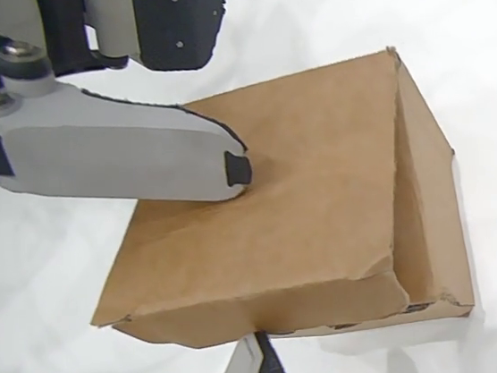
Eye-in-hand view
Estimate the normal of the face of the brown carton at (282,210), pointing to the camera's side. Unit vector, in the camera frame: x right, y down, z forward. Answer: (-0.57, -0.58, -0.58)
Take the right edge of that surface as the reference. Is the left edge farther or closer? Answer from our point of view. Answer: farther
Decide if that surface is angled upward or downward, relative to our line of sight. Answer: up
